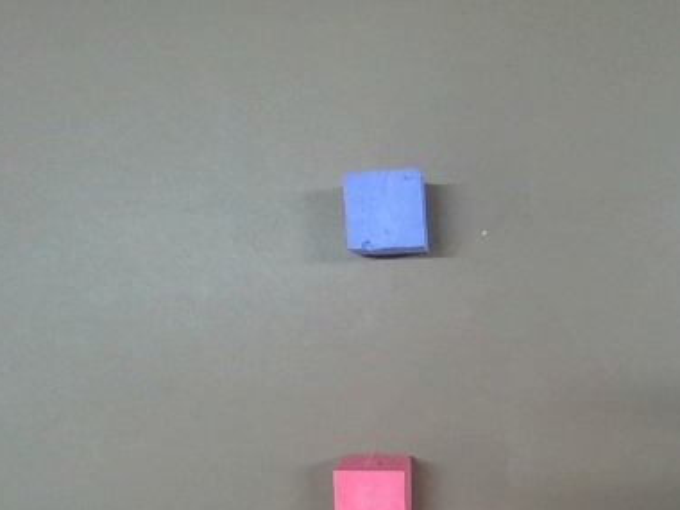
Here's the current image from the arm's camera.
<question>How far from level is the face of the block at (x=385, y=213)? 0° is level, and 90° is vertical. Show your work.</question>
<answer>Normal (right, down, forward): (-0.16, -0.07, -0.98)
Up: (-0.17, -0.08, -0.98)
Result: 1°.</answer>
